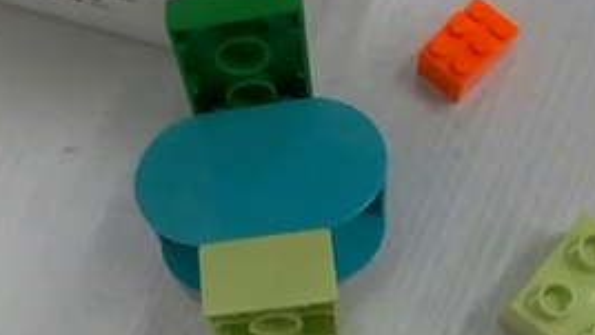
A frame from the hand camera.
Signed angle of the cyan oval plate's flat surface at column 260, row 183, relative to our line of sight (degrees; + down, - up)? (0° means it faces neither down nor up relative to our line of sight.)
-29
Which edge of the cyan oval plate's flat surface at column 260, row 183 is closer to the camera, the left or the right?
the right edge
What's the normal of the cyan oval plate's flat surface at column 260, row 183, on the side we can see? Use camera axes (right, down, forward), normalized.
x=-0.10, y=-0.49, z=-0.86
